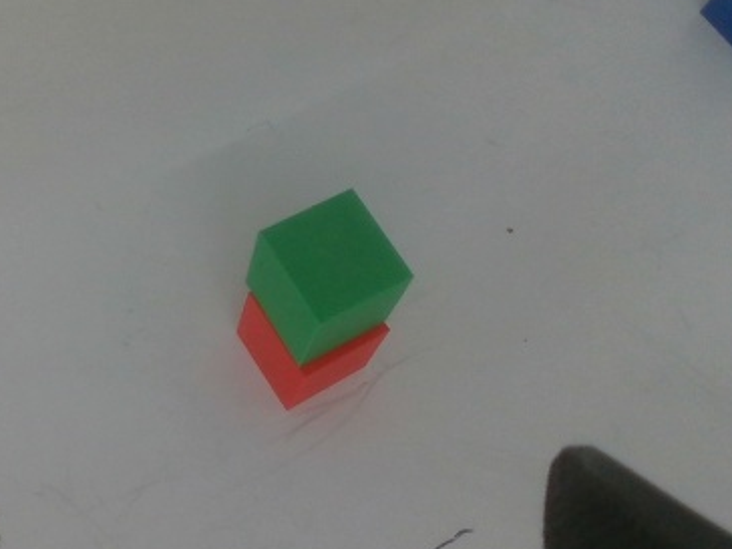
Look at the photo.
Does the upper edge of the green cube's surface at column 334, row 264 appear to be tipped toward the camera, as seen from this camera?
nope

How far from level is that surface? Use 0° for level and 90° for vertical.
7°

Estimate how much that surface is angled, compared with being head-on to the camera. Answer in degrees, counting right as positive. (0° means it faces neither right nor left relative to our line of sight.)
14

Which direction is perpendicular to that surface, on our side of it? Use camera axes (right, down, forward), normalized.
[0.25, -0.39, -0.89]

